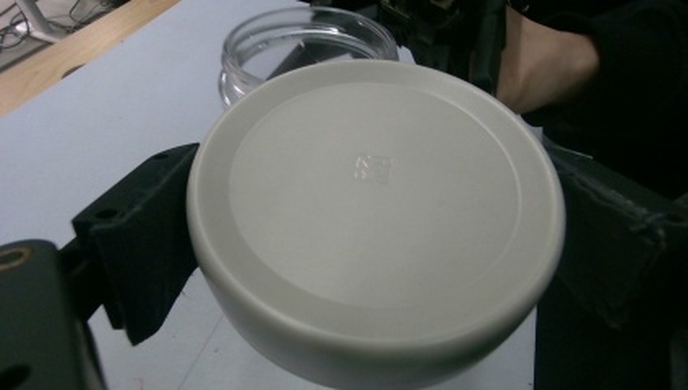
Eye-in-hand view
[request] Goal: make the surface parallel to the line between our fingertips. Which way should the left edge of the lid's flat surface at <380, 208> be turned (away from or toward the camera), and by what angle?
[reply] Turn it 1 degree away from the camera.
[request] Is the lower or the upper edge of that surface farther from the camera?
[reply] The upper edge.
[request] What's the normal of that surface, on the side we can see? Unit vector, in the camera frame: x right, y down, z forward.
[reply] x=0.01, y=-0.54, z=-0.84
